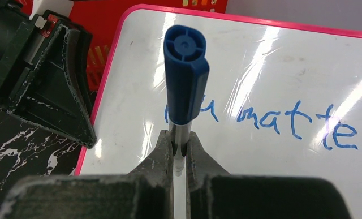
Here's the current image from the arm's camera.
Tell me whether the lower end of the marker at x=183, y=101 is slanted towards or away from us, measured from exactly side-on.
Away.
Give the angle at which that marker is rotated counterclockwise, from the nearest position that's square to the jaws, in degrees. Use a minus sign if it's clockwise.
-3
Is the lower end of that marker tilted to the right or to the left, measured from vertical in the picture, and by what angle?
Left by 4 degrees.
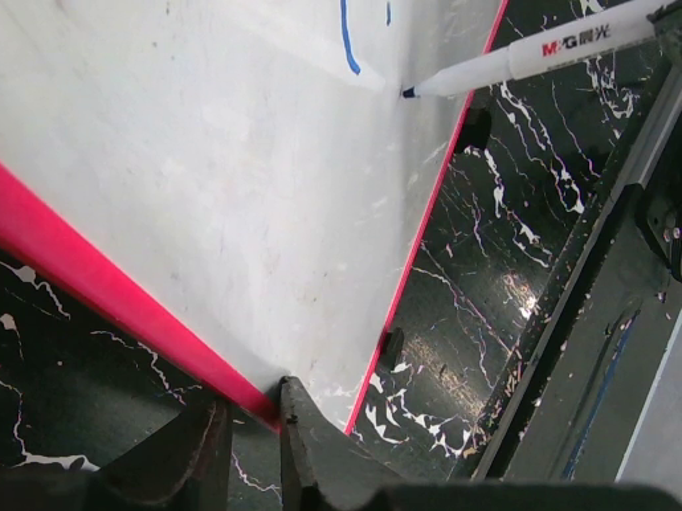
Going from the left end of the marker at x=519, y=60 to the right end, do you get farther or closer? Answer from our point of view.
Closer.
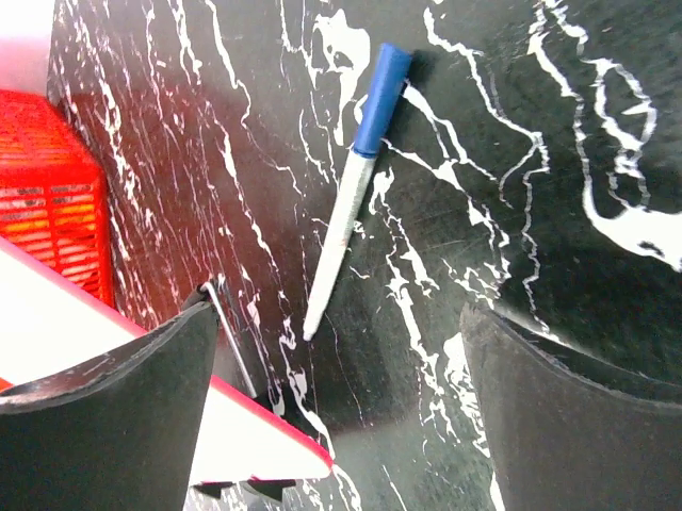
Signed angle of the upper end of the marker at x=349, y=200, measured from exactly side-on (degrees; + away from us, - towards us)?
-36
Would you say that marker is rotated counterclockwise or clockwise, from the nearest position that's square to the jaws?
CW.
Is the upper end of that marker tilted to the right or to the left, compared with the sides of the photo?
Right.
